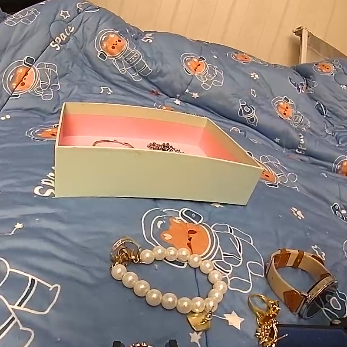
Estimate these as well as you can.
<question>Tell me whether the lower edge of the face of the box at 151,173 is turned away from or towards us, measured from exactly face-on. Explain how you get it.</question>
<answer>Normal (right, down, forward): (0.29, 0.50, -0.82)
Result: away</answer>
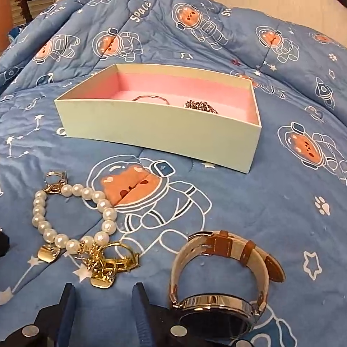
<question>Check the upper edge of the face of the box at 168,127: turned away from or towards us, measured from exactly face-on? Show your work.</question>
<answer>Normal (right, down, forward): (-0.28, 0.61, -0.74)
Result: towards</answer>
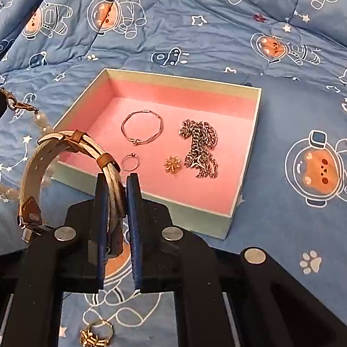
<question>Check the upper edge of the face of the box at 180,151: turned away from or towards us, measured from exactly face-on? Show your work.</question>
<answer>Normal (right, down, forward): (-0.10, -0.53, -0.84)
Result: away</answer>
